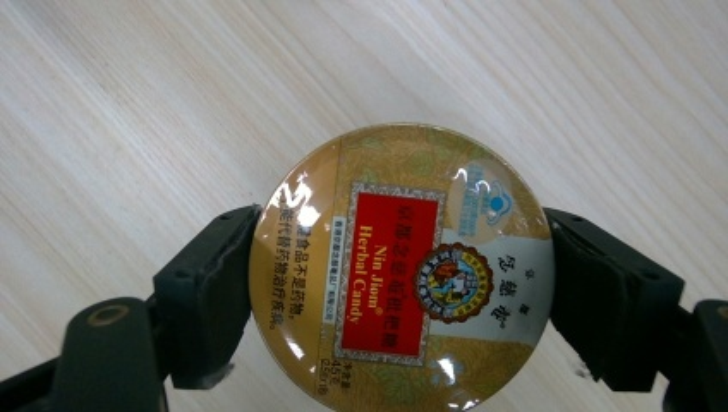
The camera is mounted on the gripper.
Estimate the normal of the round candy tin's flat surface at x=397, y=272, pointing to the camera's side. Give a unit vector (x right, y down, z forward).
x=0.01, y=0.08, z=-1.00
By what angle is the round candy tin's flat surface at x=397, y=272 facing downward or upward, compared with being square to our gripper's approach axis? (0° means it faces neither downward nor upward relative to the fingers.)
Upward by 13 degrees.
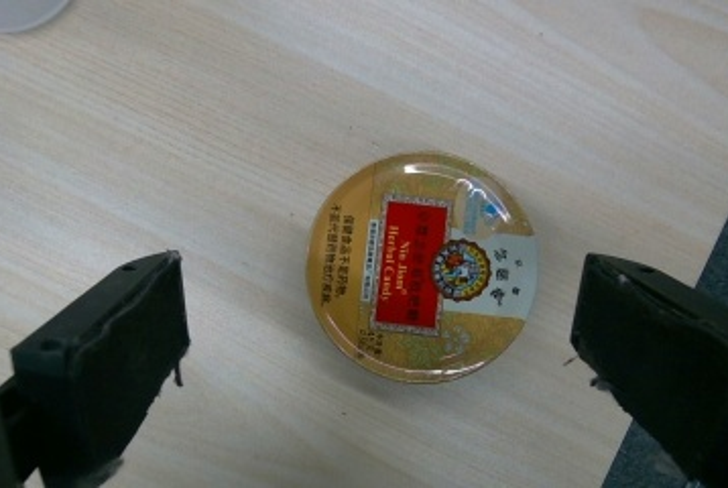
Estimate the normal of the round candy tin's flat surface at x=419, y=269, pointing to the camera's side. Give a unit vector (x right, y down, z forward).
x=0.04, y=-0.02, z=-1.00
